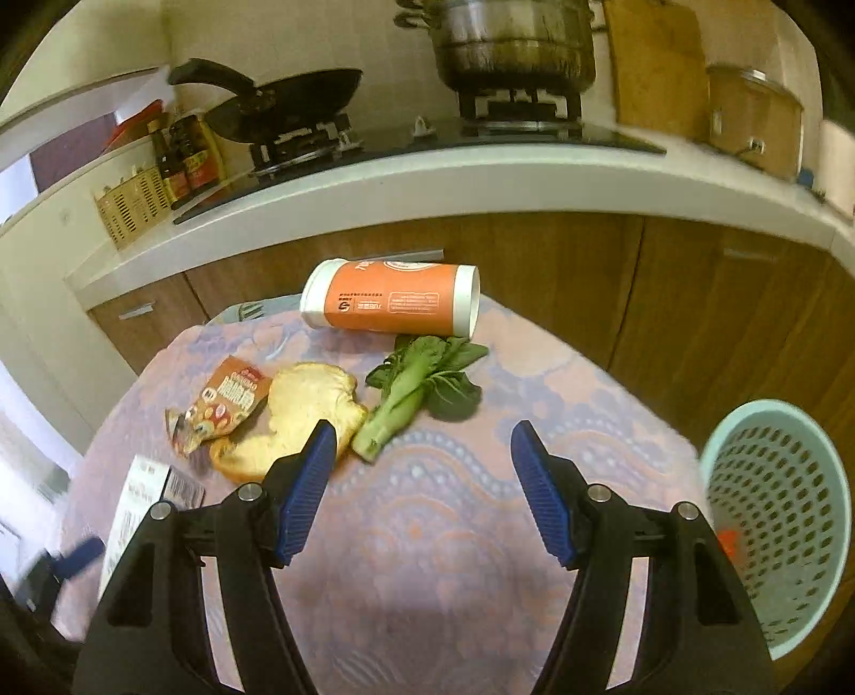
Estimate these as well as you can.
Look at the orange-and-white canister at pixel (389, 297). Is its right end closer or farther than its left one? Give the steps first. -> Ends: right (478, 306); left (301, 290)
Axis, left to right (right, down, forward): (0.98, 0.12, -0.14)
Result: Closer.
